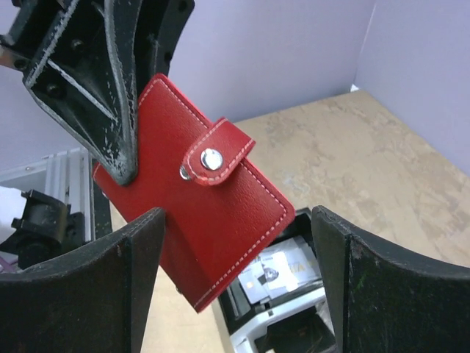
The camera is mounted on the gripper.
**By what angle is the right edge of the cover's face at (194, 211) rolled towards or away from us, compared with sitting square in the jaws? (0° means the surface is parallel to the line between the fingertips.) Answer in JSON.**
{"direction": "towards", "degrees": 24}

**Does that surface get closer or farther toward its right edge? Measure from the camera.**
closer

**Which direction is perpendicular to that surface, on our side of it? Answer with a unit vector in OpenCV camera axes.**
[-0.42, -0.04, -0.91]

